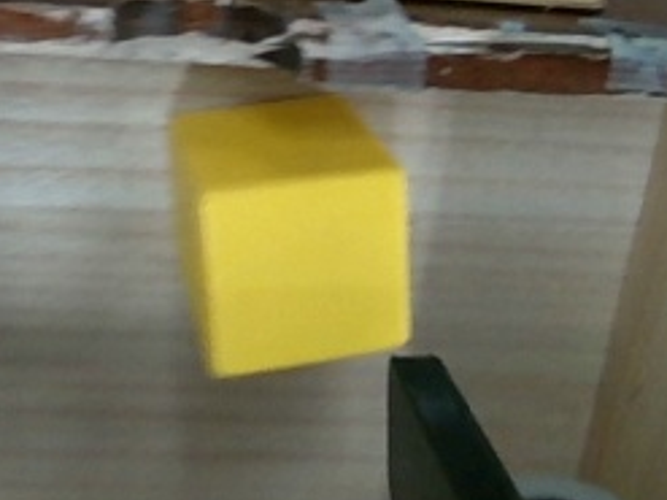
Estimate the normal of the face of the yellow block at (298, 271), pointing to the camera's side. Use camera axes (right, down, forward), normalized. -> [0.26, 0.48, -0.83]
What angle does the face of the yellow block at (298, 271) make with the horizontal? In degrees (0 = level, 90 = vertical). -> 2°
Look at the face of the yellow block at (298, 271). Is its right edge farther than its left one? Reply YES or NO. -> YES
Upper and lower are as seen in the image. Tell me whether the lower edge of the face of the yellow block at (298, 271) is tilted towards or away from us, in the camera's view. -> away
